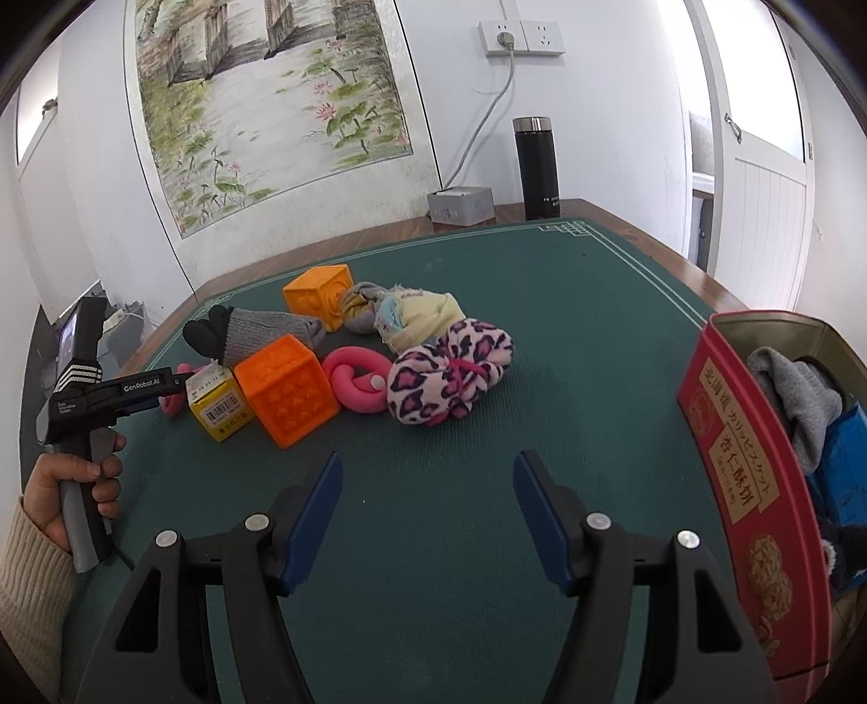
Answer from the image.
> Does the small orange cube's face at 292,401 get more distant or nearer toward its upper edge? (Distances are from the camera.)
Nearer
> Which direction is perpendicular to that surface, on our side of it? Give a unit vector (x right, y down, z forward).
x=0.64, y=0.34, z=-0.69
